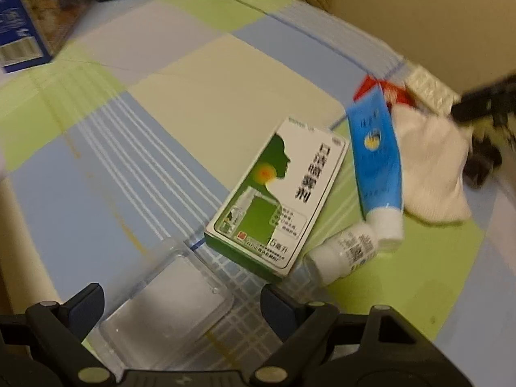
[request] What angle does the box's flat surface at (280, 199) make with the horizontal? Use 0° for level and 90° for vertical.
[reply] 2°
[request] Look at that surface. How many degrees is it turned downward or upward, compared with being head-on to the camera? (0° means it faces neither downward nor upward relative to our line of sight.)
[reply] upward by 27°
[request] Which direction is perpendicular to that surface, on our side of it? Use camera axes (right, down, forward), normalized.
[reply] x=0.10, y=-0.47, z=-0.88
